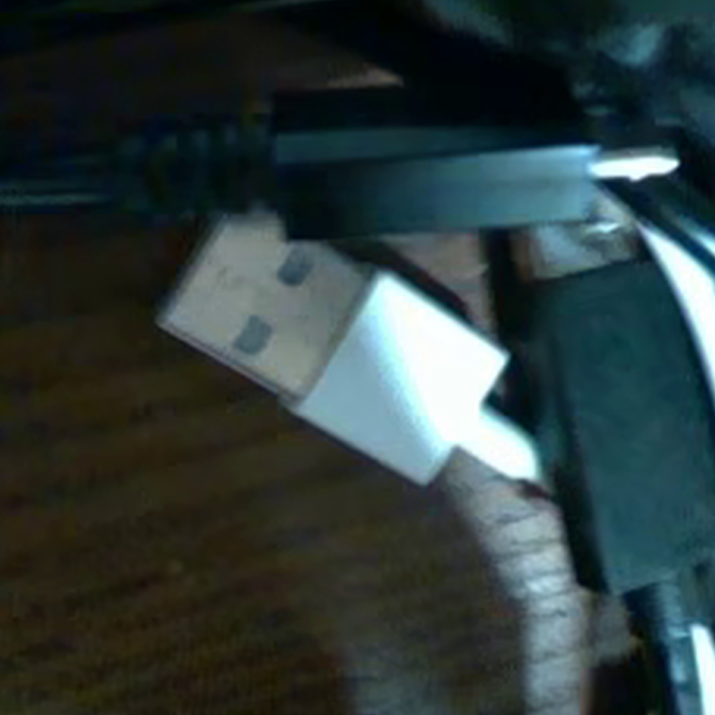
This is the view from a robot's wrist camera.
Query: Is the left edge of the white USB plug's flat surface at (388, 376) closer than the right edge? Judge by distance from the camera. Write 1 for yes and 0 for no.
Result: 1
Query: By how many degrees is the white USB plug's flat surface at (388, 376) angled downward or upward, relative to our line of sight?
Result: 12° down
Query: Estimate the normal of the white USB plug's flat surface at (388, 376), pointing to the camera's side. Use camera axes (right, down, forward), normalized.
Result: [0.21, 0.18, -0.96]
